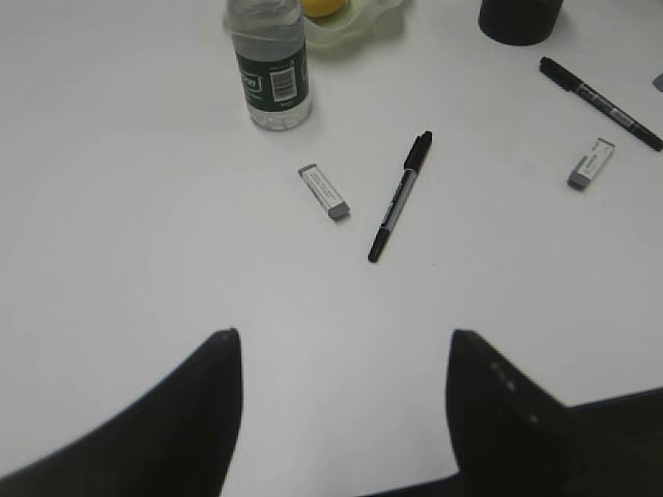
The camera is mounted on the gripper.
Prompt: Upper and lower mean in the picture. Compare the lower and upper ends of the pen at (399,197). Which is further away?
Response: The upper end.

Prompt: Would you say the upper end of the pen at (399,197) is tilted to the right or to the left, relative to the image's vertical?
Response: To the right.

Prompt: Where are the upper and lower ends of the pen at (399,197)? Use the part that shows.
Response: (428,131) and (372,262)

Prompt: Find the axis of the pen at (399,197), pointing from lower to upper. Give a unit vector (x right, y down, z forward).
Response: [0.38, -0.80, 0.46]

